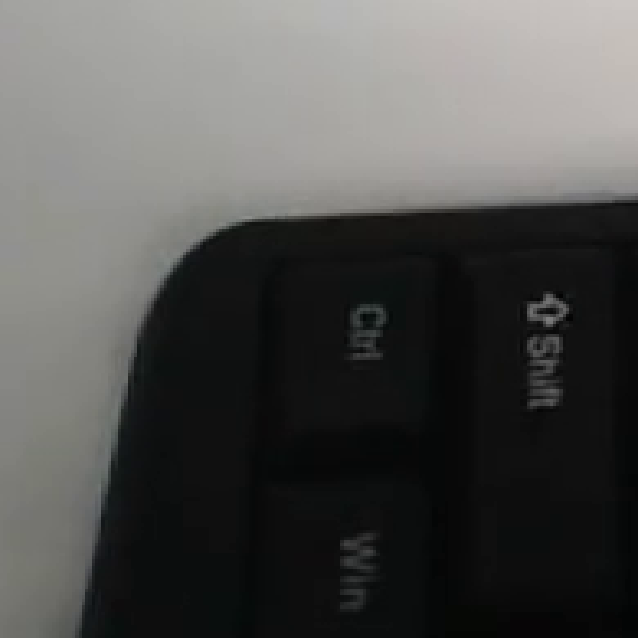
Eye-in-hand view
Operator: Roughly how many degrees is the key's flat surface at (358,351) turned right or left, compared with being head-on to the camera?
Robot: left by 19 degrees
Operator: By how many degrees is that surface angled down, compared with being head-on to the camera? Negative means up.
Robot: -26
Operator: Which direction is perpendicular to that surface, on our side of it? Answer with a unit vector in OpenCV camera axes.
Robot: (-0.32, -0.43, -0.84)
